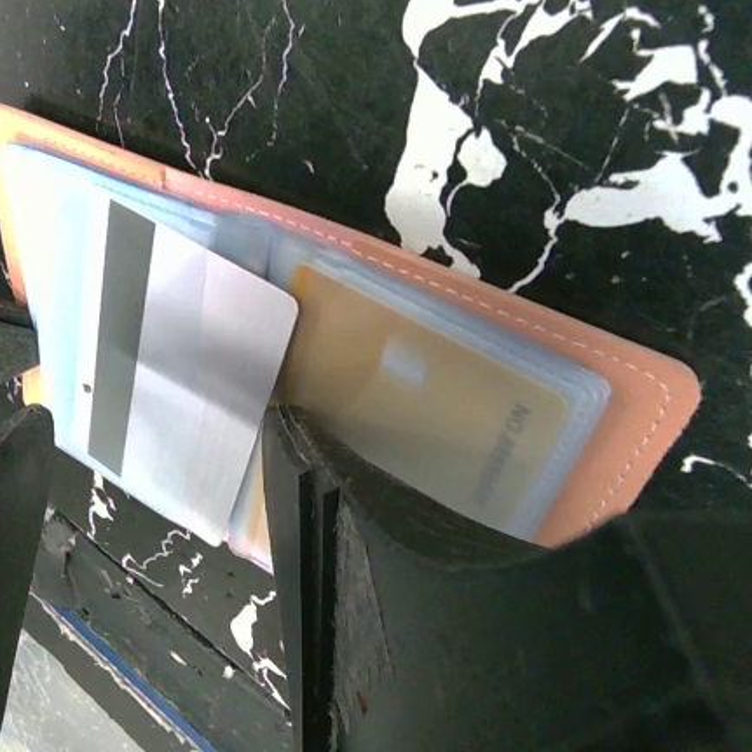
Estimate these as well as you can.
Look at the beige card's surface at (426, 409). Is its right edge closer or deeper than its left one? Closer
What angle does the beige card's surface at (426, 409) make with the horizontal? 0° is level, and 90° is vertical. 2°
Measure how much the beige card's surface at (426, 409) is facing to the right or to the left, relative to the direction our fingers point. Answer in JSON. {"direction": "left", "degrees": 42}
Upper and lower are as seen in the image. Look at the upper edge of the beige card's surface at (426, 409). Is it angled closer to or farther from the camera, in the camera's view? Closer
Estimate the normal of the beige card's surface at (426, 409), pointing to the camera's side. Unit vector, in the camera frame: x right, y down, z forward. (-0.44, 0.44, -0.78)
